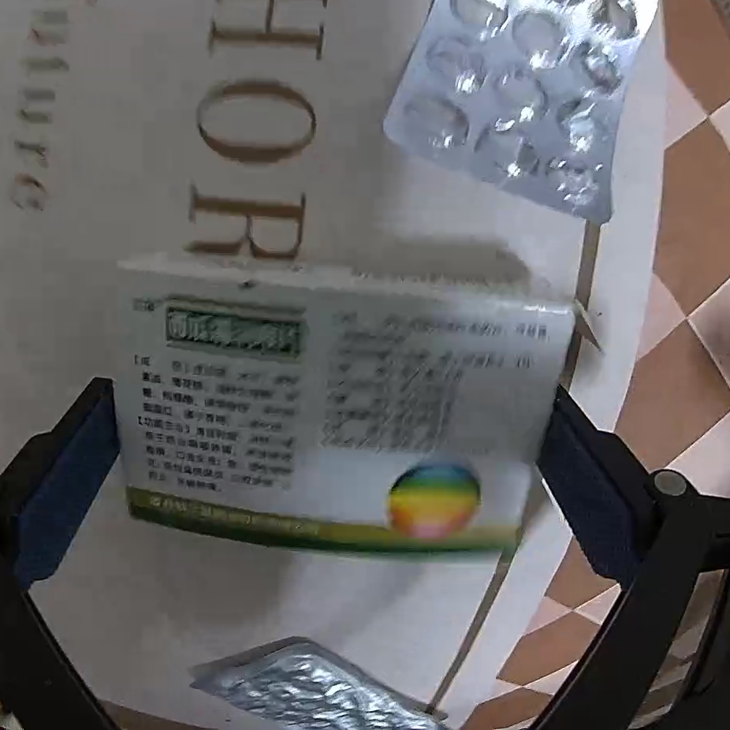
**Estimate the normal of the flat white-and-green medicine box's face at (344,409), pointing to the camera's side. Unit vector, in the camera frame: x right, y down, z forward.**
x=0.04, y=0.32, z=-0.95

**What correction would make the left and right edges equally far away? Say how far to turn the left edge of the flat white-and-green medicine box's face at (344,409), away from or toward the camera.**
0 degrees

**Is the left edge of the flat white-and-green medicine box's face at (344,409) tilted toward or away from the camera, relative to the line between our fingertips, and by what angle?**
3 degrees away

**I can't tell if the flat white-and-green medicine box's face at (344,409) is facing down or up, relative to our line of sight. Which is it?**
Down

